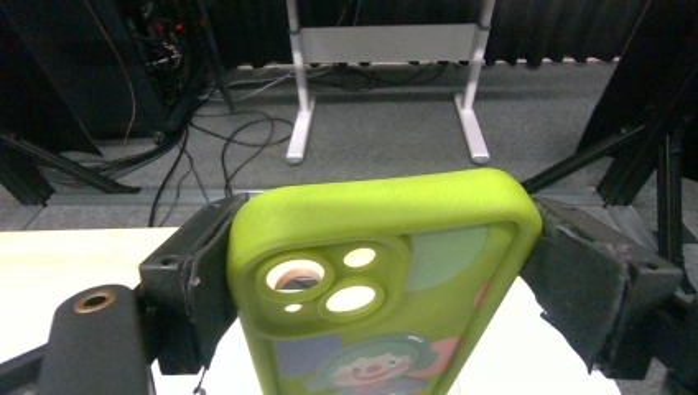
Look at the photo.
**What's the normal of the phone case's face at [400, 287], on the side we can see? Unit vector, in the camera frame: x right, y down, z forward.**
[0.18, 0.62, -0.77]

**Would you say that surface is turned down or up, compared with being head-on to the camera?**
down

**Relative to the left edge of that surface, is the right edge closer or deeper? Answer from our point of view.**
deeper

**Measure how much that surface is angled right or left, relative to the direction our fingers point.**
11° right

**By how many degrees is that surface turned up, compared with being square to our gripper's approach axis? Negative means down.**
-21

